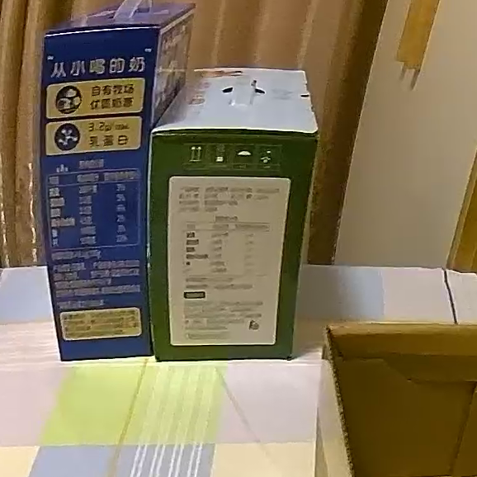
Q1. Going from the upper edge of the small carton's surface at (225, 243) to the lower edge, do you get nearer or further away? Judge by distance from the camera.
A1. further away

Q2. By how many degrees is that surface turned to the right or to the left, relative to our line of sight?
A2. 3° left

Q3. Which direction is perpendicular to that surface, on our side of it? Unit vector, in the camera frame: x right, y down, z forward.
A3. [-0.04, 0.42, -0.91]

